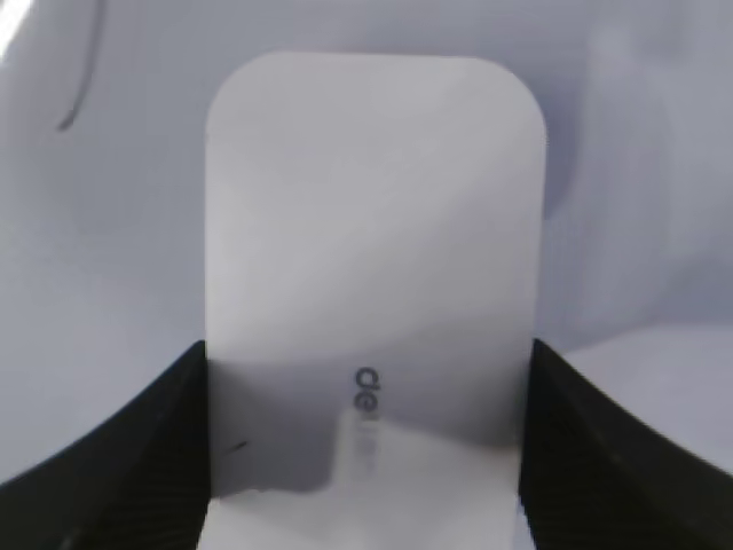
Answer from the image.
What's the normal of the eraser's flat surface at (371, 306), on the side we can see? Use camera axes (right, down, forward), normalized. x=-0.01, y=0.22, z=-0.97
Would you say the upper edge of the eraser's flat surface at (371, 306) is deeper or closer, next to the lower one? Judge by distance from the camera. closer
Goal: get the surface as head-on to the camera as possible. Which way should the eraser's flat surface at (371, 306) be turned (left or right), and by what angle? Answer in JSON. {"turn": "none", "degrees": 0}
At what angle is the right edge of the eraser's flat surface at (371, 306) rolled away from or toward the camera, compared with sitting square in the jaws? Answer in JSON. {"direction": "toward", "degrees": 2}
